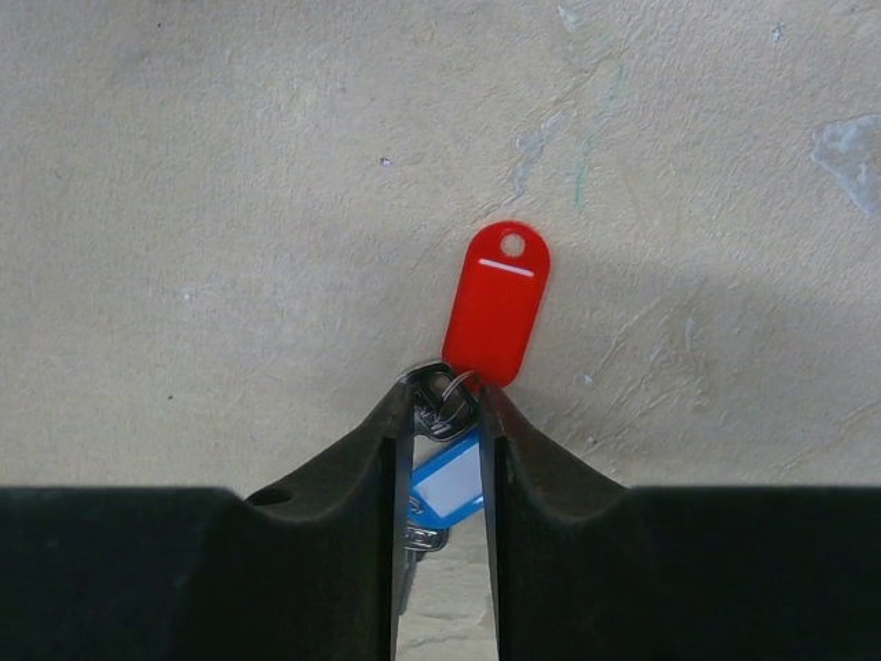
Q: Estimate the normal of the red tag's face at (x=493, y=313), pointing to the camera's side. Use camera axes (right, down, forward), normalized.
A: [-0.11, 0.32, -0.94]
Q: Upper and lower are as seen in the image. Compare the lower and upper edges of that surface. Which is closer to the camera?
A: The upper edge.
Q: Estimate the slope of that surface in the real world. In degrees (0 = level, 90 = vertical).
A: 2 deg.
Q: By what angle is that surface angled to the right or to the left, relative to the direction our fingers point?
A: To the left by 6 deg.
